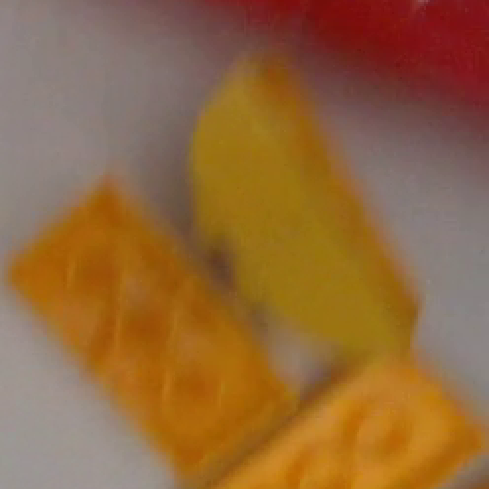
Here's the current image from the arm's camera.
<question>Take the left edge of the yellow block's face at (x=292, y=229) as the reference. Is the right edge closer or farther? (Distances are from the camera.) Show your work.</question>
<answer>Normal (right, down, forward): (-0.19, 0.22, -0.96)
Result: Closer</answer>
